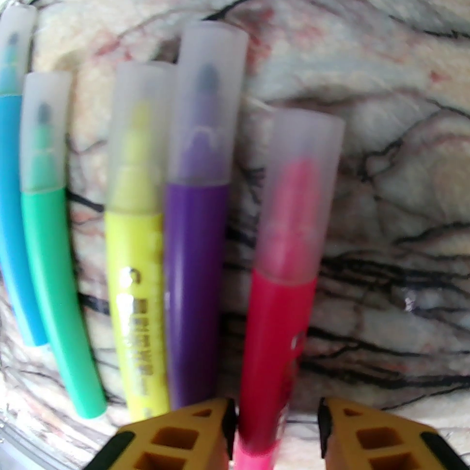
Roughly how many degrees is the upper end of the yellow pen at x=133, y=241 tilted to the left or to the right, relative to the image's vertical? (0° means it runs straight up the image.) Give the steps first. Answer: Ends: upper x=149, y=61; lower x=151, y=420
Result: 0 deg.
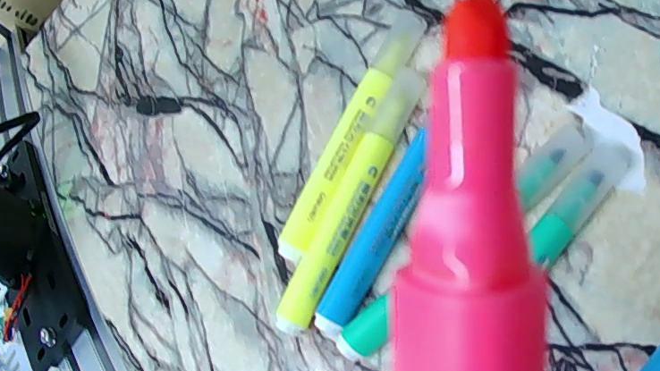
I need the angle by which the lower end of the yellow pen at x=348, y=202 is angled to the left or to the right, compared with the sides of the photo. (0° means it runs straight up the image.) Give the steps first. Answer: Ends: lower x=287, y=333; upper x=413, y=70
Result: 26 deg left.
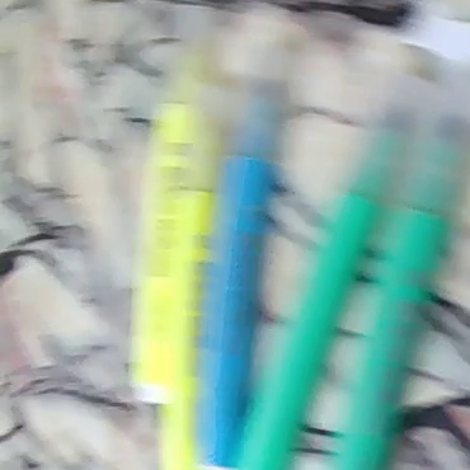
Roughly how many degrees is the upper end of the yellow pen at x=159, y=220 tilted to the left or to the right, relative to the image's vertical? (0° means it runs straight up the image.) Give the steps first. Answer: Ends: upper x=193, y=40; lower x=144, y=401
Result: 8 deg right.
